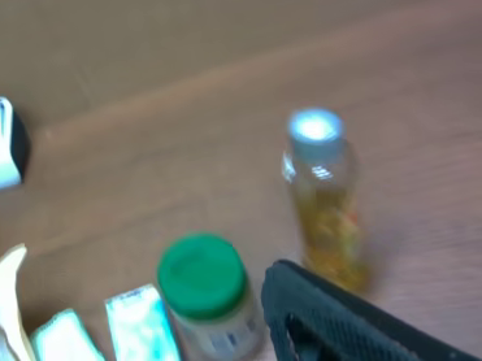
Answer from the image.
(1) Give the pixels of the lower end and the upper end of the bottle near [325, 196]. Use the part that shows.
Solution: [338, 290] and [313, 108]
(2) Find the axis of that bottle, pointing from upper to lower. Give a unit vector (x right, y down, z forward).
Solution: [0.16, 0.76, 0.63]
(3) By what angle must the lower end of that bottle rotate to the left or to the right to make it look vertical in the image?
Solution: turn it to the left by 8 degrees
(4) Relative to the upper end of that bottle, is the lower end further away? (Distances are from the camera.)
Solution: yes
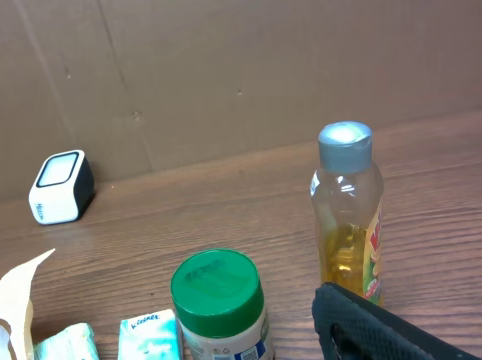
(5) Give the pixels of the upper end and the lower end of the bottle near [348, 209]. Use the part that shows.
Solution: [345, 121] and [349, 300]
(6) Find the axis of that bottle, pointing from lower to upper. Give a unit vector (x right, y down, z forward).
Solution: [-0.12, -0.93, -0.35]
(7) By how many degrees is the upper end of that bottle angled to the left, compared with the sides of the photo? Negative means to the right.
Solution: 1
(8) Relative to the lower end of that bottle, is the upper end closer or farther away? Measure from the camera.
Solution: closer
